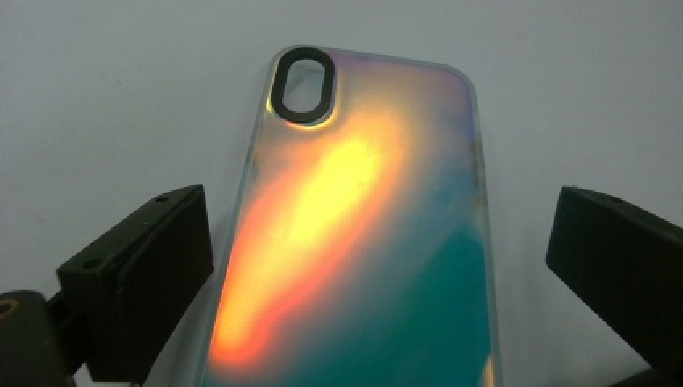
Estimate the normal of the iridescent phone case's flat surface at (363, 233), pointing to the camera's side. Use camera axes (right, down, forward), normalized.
(0.11, -0.39, -0.91)

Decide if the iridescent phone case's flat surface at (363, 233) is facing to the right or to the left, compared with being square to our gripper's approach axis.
to the right

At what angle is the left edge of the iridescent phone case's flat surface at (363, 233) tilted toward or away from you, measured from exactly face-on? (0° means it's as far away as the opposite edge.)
toward me by 10°

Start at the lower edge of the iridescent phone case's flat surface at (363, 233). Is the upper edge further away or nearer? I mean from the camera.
further away

